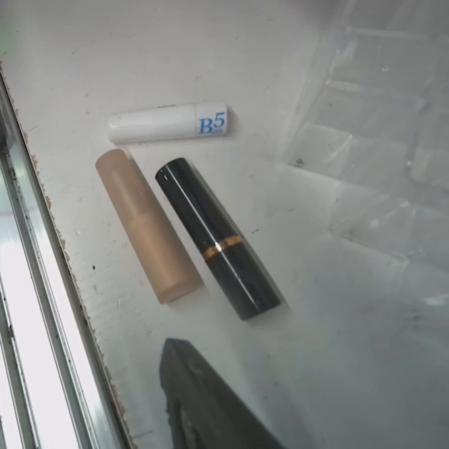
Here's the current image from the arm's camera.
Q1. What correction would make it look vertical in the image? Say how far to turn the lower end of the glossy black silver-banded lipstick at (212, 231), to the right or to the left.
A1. turn it 32° to the left

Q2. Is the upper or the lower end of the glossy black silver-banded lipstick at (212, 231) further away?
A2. the upper end

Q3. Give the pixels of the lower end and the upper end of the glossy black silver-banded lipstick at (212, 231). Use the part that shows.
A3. (263, 312) and (169, 162)

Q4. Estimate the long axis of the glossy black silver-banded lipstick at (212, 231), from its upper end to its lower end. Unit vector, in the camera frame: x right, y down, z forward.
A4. x=0.50, y=0.84, z=-0.18

